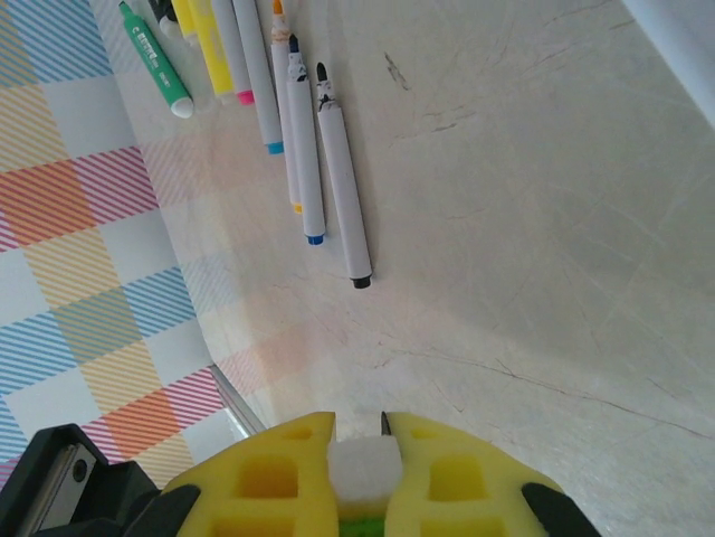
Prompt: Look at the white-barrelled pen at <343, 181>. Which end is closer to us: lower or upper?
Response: upper

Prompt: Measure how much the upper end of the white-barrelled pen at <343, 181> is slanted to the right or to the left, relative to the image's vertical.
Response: left by 11°

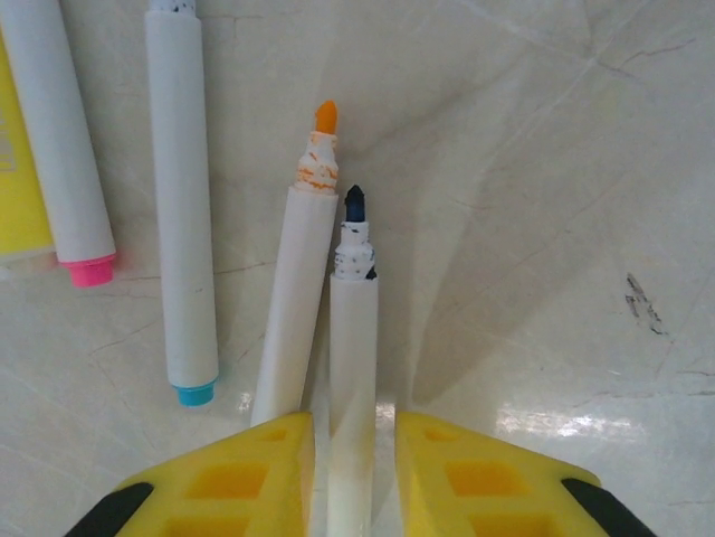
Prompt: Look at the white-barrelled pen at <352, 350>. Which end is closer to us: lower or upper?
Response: upper

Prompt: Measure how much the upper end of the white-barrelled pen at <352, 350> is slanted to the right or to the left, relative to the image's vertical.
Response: right by 1°

